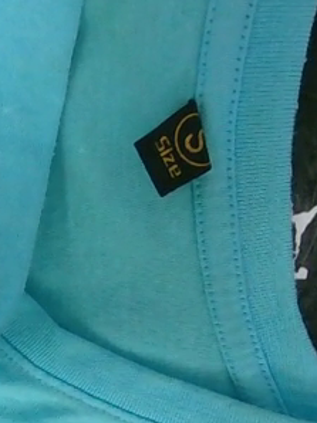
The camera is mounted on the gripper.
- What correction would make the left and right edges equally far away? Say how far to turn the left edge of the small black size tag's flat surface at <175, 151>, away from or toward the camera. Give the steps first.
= Normal (right, down, forward): [-0.07, 0.20, -0.98]
Result: Turn it toward the camera by 3 degrees
